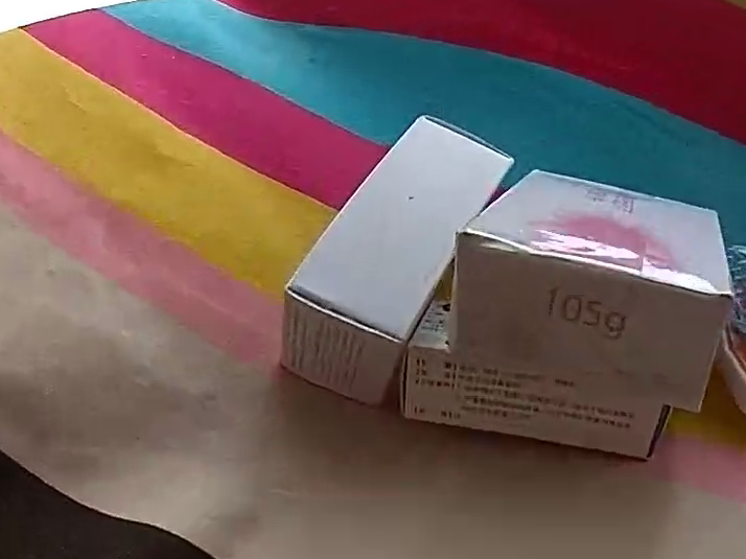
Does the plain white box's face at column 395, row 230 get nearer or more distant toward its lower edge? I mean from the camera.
Nearer
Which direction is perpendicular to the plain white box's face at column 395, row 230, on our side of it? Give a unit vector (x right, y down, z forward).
(0.10, -0.56, -0.82)
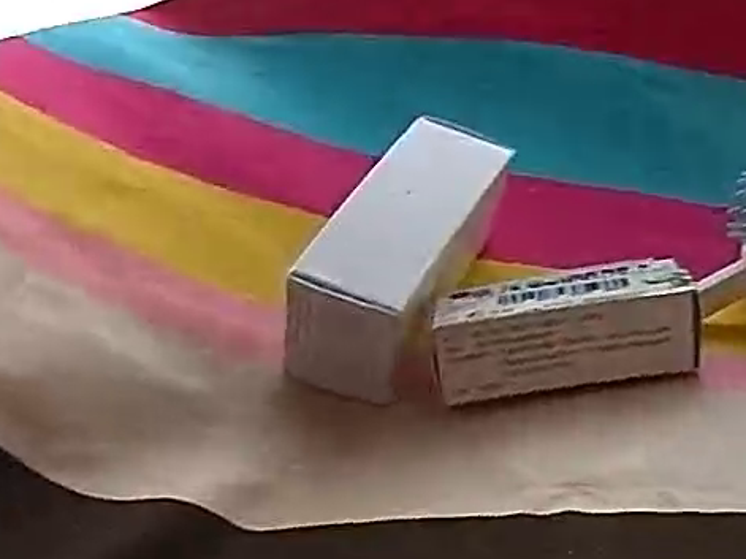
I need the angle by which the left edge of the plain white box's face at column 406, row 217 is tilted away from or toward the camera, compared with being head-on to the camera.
Toward by 5°
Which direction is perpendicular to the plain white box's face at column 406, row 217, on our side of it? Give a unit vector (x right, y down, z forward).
(0.02, -0.69, -0.73)
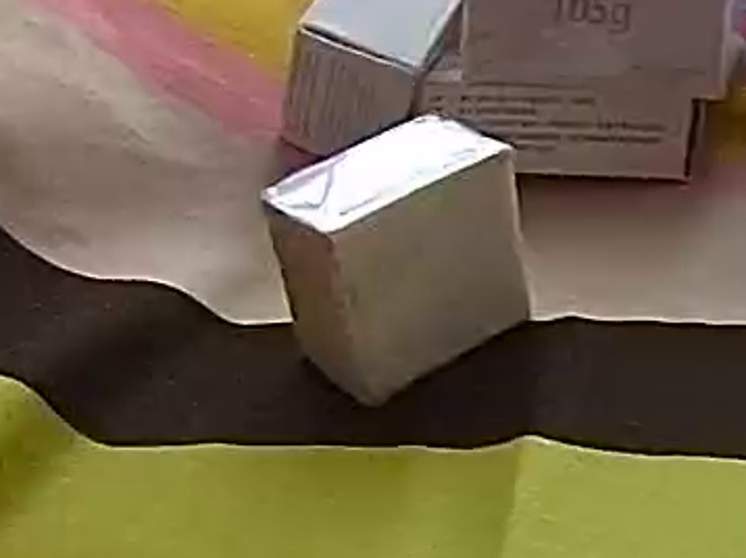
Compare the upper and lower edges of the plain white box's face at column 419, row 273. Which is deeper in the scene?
Lower
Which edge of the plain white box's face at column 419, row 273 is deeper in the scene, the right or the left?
Right
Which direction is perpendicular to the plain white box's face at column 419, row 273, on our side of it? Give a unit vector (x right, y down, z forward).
(0.49, 0.27, -0.83)
